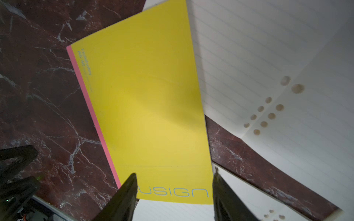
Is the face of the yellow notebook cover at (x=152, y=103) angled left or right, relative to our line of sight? Left
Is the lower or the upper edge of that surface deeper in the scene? Lower
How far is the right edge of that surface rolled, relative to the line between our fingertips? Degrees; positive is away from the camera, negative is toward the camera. -14
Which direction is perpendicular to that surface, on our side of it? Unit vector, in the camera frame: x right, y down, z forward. (-0.22, 0.29, -0.93)
